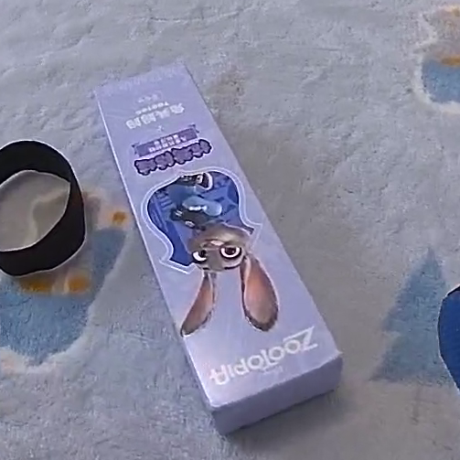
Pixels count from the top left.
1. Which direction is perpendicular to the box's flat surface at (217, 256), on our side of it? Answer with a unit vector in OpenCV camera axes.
(-0.08, -0.54, -0.84)
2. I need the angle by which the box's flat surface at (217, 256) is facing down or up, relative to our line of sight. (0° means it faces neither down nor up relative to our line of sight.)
30° up.
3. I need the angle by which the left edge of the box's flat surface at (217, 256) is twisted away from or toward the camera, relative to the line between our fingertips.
6° away.
